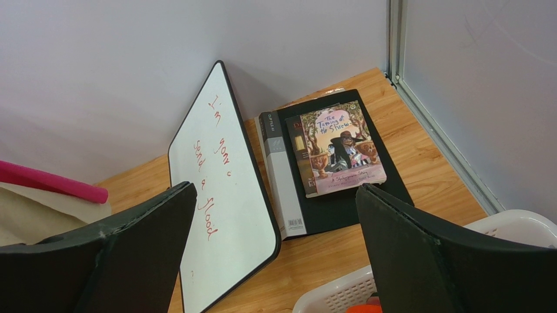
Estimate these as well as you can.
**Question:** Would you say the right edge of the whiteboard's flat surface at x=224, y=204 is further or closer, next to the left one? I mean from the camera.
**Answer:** Closer

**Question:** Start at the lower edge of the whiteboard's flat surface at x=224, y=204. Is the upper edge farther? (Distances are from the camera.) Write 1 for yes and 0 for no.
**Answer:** 1

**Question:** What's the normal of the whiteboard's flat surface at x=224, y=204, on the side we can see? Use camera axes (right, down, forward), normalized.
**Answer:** [-0.77, -0.17, -0.62]

